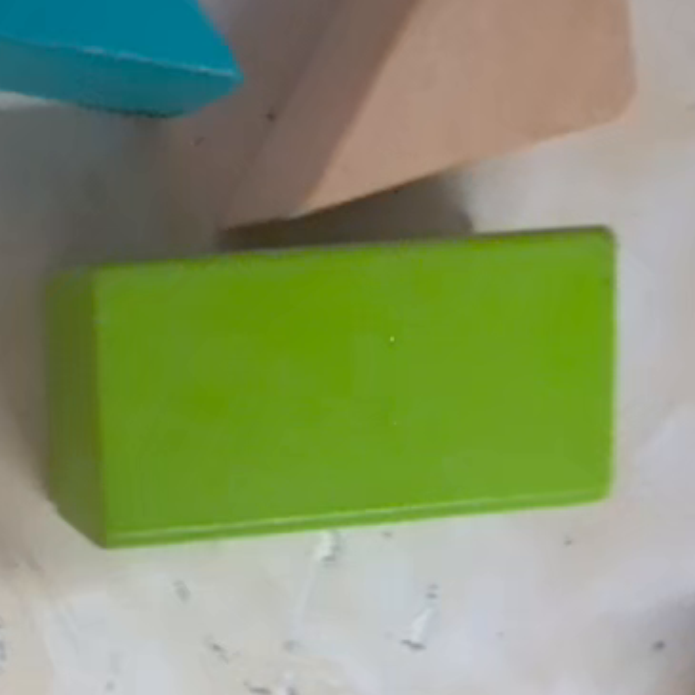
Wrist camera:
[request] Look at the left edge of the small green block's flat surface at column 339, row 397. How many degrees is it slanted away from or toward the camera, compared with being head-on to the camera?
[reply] 24 degrees toward
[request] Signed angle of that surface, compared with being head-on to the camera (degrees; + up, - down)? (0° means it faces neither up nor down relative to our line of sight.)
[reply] -5
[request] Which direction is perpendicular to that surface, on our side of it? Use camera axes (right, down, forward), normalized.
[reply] (0.41, 0.05, -0.91)
